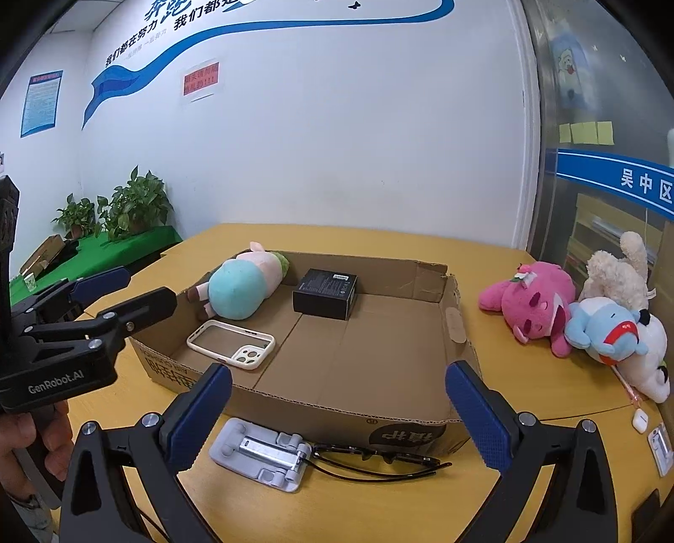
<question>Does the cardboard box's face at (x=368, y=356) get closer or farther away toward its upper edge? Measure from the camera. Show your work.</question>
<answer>Normal (right, down, forward): [0.00, -0.90, -0.43]
Result: farther away</answer>
